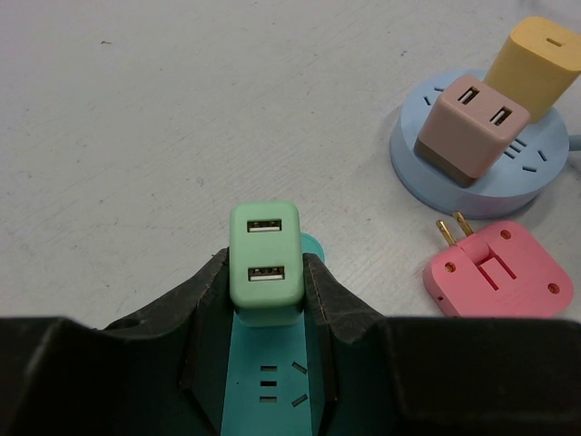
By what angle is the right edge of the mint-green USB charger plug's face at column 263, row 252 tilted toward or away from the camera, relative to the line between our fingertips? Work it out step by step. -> Normal (right, down, forward): [0.02, -0.45, -0.89]
Line between the fingertips: [1.00, 0.00, 0.01]
Result: 1 degree away.
